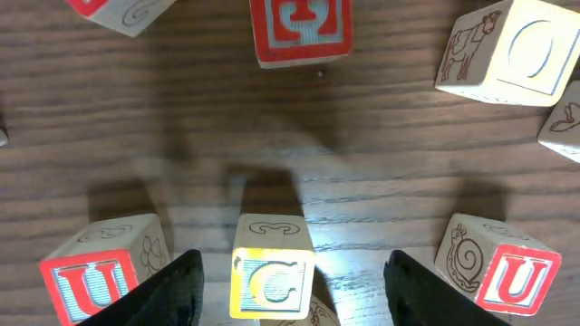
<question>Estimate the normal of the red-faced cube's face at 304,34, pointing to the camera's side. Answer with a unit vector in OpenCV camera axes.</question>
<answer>x=0.07, y=0.23, z=-0.97</answer>
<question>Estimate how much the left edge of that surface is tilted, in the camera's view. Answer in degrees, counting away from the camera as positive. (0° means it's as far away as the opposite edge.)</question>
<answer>-7</answer>
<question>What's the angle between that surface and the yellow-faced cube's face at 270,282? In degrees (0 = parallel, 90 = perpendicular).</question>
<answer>2 degrees.</answer>
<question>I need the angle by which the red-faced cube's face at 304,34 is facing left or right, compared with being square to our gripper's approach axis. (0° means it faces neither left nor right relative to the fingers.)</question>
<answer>5 degrees right.</answer>
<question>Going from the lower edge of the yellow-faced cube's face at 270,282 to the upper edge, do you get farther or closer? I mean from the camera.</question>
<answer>Closer.</answer>
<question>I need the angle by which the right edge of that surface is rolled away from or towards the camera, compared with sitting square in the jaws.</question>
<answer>6 degrees away.</answer>
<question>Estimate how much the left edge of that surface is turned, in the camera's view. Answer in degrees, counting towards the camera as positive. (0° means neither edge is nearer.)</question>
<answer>3</answer>
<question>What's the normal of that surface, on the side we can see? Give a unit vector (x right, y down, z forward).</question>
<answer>x=0.09, y=0.25, z=-0.96</answer>
